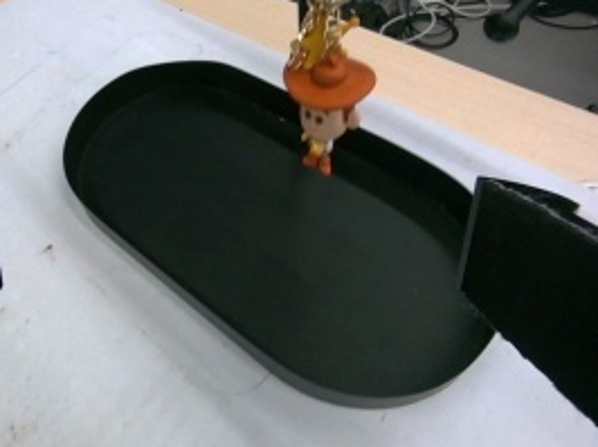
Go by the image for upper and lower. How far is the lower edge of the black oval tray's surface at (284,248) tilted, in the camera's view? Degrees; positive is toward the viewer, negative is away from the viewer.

27

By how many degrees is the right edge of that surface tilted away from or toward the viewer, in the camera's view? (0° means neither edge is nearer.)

0°.

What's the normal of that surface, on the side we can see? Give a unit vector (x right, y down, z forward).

(0.02, -0.49, -0.87)

